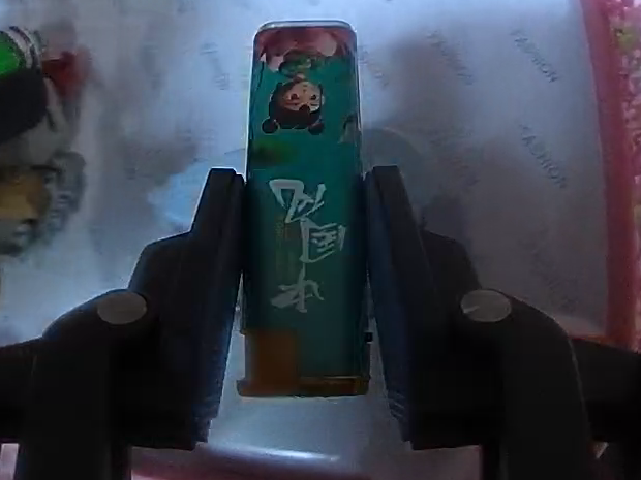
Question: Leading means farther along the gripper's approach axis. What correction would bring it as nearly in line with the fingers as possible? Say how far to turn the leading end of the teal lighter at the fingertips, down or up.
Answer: Turn it 41° down

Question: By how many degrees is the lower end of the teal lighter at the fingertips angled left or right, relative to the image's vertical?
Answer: 2° right

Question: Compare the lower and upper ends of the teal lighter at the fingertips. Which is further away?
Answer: Upper

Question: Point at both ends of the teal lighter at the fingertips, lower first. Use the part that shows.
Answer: (311, 397) and (297, 23)

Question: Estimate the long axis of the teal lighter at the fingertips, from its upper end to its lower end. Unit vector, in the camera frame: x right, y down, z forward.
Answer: (0.05, 0.97, -0.26)

